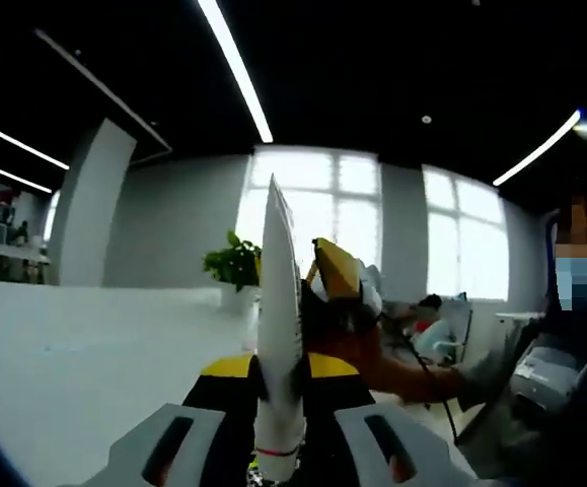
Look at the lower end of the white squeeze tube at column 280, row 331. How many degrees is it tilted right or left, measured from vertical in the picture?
Right by 1 degree
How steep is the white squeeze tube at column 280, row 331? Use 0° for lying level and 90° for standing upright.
76 degrees
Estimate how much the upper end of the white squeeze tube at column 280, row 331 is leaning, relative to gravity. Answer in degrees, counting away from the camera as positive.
11
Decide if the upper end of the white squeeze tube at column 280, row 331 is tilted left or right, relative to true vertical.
Left
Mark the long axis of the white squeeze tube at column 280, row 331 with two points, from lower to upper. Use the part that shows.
column 282, row 481 and column 276, row 176
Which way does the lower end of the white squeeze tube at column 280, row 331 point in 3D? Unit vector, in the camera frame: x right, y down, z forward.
(0.05, 0.94, -0.35)
